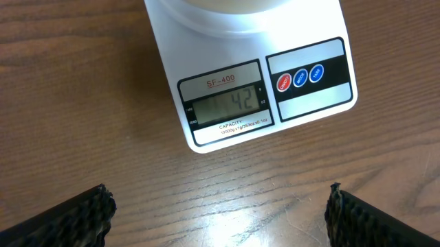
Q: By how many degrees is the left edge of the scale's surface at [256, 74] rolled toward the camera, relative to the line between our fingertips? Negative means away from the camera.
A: 7
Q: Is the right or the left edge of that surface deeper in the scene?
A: right
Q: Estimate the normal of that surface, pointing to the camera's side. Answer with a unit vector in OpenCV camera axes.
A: x=0.11, y=0.10, z=-0.99
